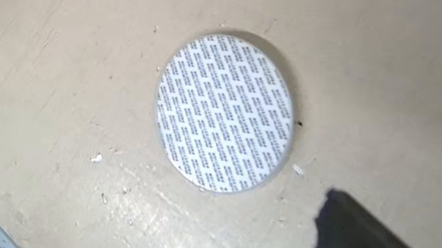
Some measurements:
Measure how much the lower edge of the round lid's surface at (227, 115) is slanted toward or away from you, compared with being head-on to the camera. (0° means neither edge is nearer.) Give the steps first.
Normal (right, down, forward): [-0.30, -0.02, -0.95]
Result: 2 deg toward.
